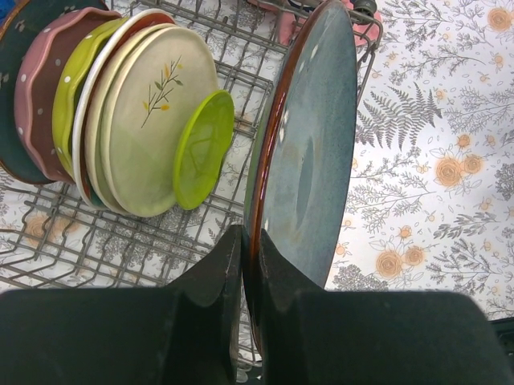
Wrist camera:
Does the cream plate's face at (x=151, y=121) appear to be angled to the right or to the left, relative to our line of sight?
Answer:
right
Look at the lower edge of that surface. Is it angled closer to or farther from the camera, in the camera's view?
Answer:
farther
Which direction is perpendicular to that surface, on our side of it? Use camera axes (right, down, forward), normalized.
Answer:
x=0.92, y=0.30, z=-0.25
